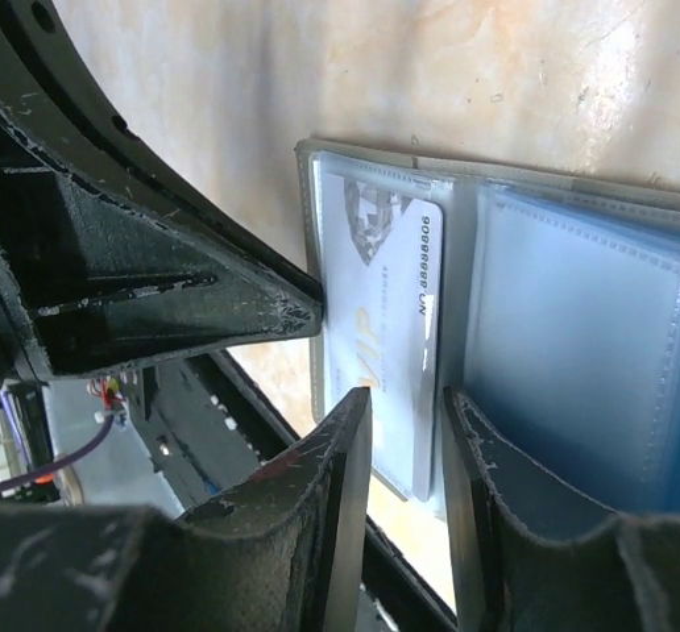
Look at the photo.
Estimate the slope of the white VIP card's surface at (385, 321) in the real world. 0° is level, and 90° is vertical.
5 deg

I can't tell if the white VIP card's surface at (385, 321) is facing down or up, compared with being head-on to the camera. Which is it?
down

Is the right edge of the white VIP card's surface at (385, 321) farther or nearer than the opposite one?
nearer

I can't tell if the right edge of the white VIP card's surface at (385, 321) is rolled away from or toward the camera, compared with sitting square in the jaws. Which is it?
toward the camera

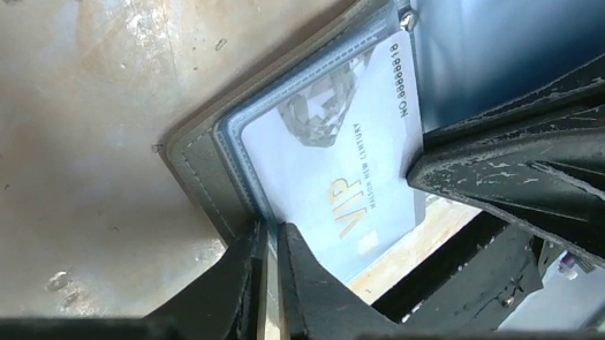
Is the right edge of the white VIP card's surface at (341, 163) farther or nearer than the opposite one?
farther

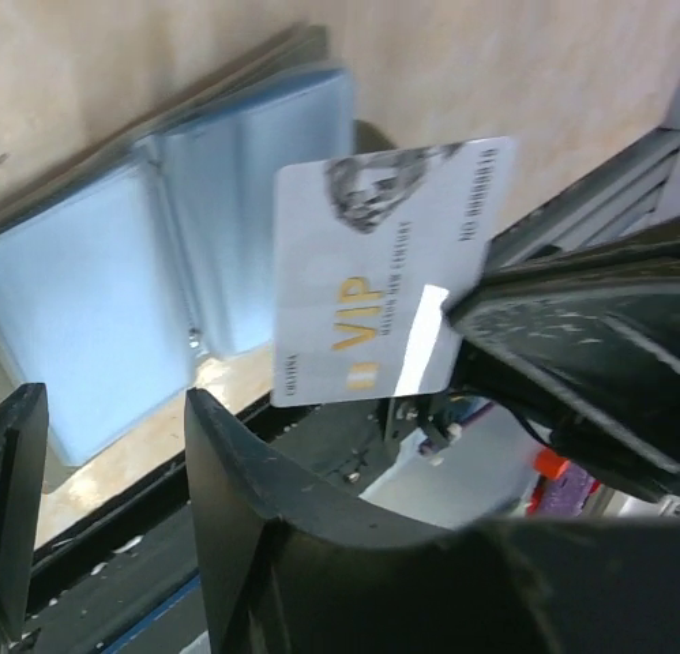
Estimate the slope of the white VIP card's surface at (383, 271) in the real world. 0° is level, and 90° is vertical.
34 deg

